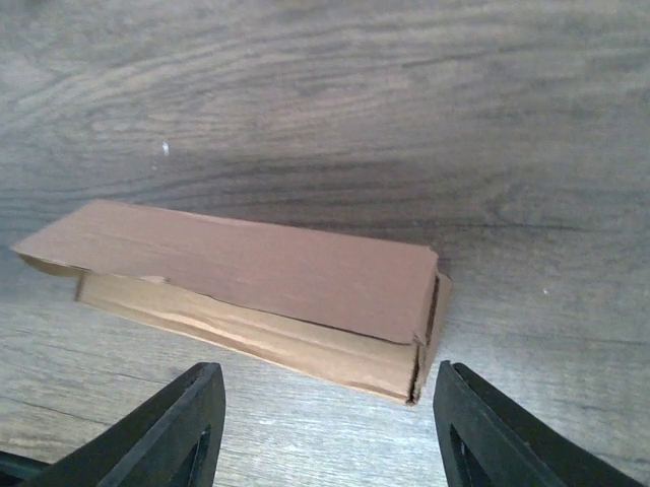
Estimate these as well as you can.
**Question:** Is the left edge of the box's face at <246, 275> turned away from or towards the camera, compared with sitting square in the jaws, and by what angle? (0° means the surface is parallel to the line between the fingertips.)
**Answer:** away from the camera by 5 degrees

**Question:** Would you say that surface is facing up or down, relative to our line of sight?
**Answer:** up

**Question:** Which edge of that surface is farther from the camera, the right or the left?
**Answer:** the left edge

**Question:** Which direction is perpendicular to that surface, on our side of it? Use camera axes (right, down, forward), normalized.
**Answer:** x=-0.08, y=-0.81, z=-0.58

